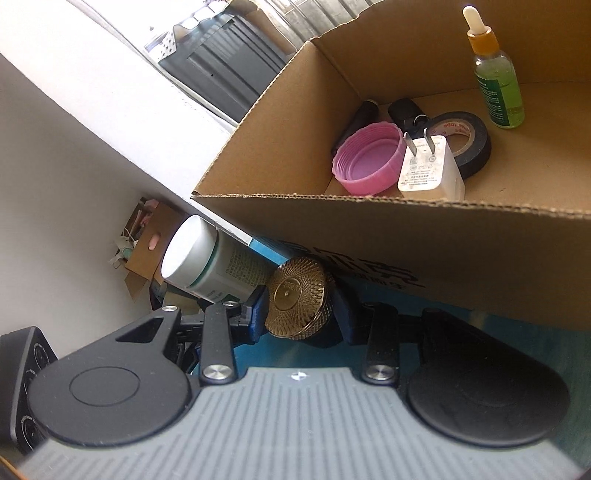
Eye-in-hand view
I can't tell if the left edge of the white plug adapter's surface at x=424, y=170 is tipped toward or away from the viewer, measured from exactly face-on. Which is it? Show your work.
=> Normal (right, down, forward): (-0.64, -0.51, -0.58)
Result: Away
